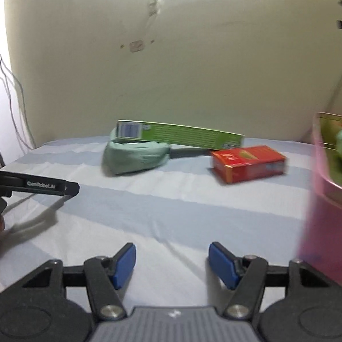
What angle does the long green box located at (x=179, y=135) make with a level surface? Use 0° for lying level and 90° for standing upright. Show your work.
Ends: right (x=242, y=144); left (x=116, y=130)
Axis, left to right (right, down, forward): (0.99, 0.10, 0.00)
Up: (-0.12, -0.90, -0.42)
Result: 12 degrees.
